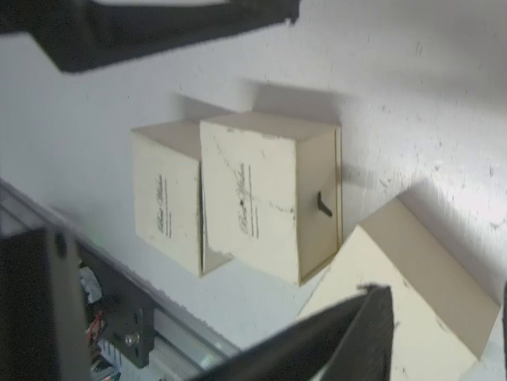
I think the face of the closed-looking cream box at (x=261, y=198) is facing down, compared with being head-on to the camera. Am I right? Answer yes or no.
Yes
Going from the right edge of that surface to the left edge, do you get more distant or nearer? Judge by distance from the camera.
More distant
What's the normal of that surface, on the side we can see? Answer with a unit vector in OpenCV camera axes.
(-0.72, 0.30, -0.62)
